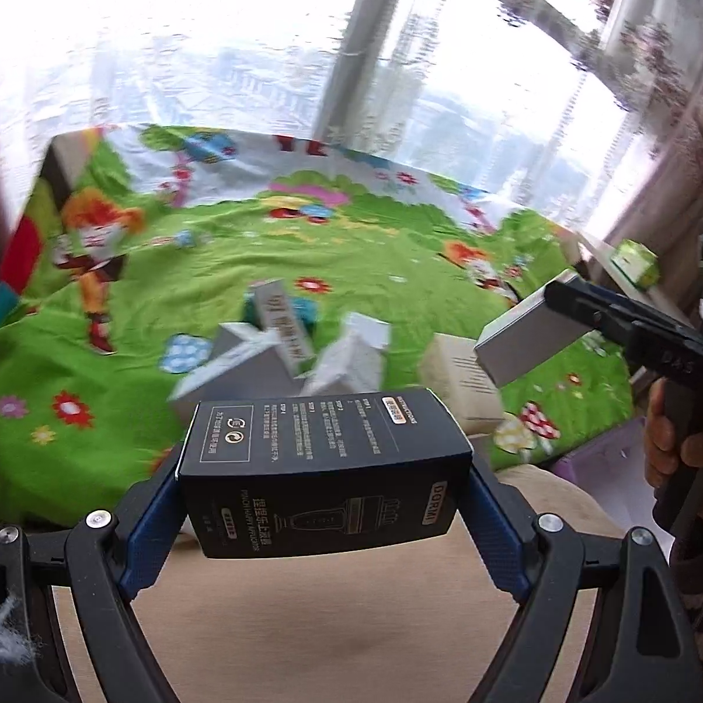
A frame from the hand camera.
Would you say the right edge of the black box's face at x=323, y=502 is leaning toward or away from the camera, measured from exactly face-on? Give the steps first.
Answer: Normal (right, down, forward): [0.19, 0.37, -0.91]
Result: Away
